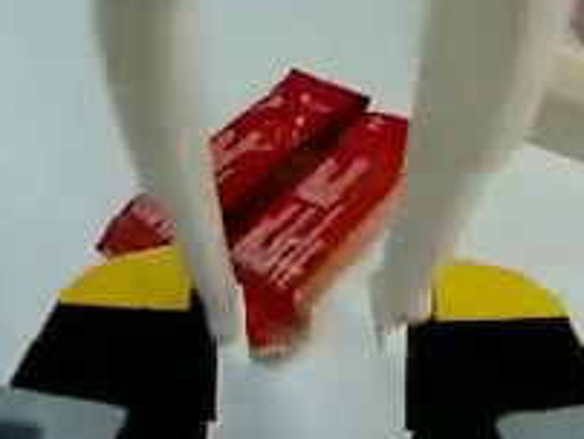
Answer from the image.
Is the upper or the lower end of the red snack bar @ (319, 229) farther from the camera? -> the upper end
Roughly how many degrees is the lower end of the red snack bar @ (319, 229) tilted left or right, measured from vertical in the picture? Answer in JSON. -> {"direction": "left", "degrees": 35}
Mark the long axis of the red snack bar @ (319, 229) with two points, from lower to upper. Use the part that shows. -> (237, 340) and (396, 113)
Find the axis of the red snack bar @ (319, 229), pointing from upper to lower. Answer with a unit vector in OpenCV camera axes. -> x=-0.52, y=0.72, z=-0.46
